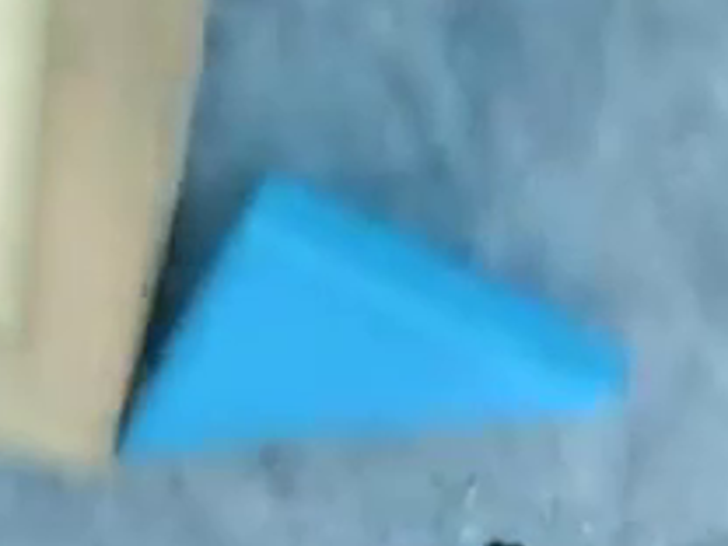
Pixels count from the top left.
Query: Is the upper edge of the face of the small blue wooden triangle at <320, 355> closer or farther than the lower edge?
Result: Closer.
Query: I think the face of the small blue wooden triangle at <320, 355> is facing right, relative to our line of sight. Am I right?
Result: Nope.
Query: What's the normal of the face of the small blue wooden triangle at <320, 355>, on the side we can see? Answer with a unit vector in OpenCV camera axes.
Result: [-0.25, 0.68, -0.69]
